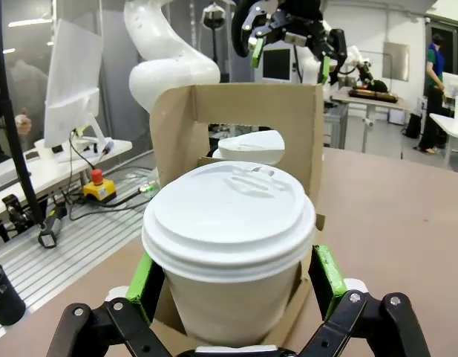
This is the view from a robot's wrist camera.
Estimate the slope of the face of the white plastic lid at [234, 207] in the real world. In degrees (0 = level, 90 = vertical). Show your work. Normal (right, down, forward): [-0.04, -0.86, -0.51]
Up: [-0.05, -0.91, -0.40]
Result: 7°
